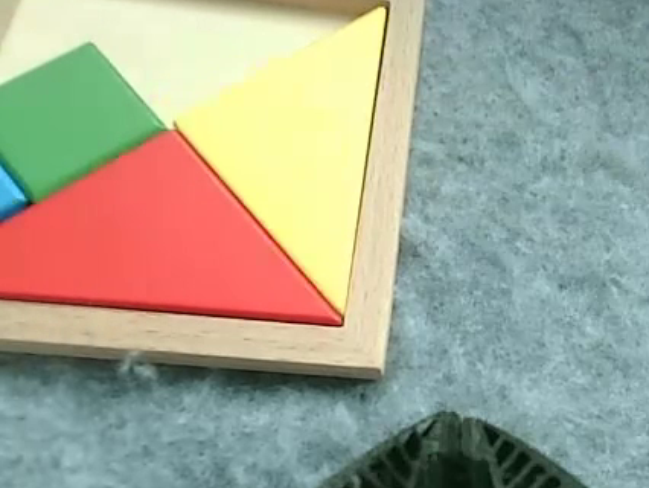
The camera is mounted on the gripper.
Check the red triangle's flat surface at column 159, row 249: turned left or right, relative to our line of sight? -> left
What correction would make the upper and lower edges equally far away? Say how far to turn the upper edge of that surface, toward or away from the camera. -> turn it toward the camera by 27°
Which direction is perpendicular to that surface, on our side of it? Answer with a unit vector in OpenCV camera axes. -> (-0.08, -0.46, -0.89)
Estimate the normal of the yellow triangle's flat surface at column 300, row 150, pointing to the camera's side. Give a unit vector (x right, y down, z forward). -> (-0.08, -0.46, -0.89)
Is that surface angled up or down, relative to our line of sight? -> up
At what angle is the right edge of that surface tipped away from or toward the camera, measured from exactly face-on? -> toward the camera by 6°
